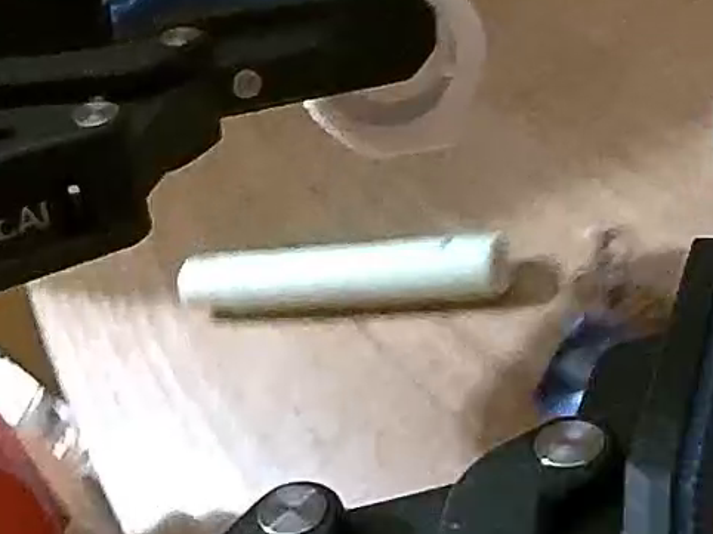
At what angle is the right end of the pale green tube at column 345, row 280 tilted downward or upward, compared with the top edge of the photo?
upward by 4°
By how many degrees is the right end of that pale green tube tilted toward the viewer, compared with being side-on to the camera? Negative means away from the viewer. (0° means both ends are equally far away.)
34
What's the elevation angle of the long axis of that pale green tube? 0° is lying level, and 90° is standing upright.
0°
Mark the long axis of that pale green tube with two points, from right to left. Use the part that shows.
column 515, row 267 and column 176, row 287
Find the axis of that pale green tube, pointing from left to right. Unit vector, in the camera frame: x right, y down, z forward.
(0.85, -0.08, -0.52)
